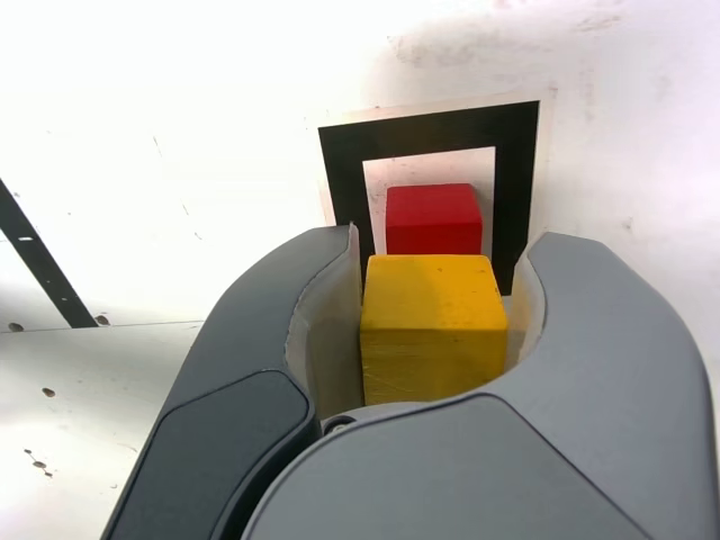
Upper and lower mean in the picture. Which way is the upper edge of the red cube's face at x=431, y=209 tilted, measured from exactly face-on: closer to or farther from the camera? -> farther
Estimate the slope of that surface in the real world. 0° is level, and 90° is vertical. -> 89 degrees
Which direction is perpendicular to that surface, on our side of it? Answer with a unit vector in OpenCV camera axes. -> (-0.09, -0.81, -0.59)
